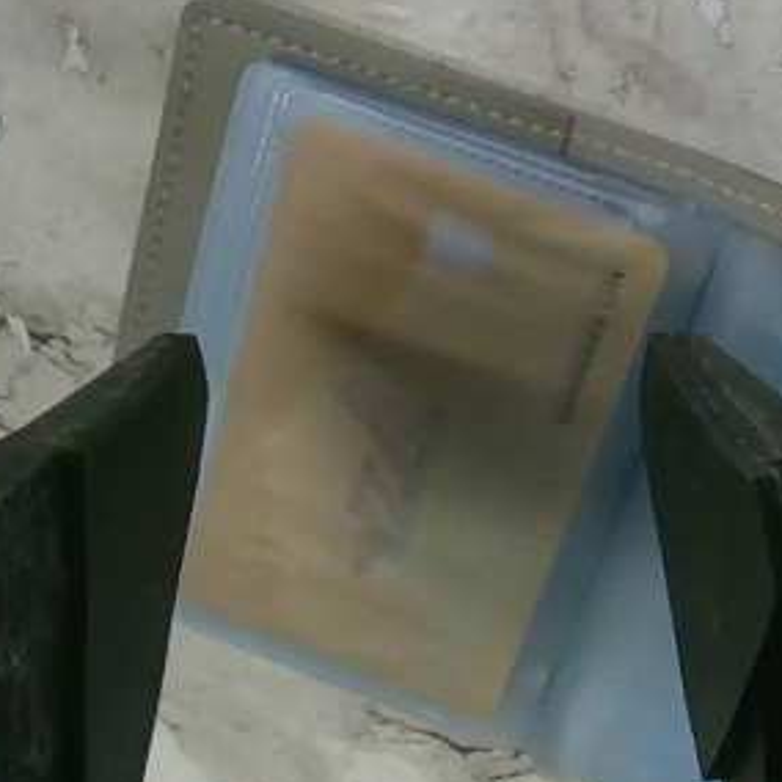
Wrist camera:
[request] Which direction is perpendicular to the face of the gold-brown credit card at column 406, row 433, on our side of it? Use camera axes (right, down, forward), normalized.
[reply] x=-0.28, y=0.43, z=-0.86
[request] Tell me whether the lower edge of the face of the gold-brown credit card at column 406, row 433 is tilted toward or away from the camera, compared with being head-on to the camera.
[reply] Away.
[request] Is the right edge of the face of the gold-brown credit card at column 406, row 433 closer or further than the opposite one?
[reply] Closer.
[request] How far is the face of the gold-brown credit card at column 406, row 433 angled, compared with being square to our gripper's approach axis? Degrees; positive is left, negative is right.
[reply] 16
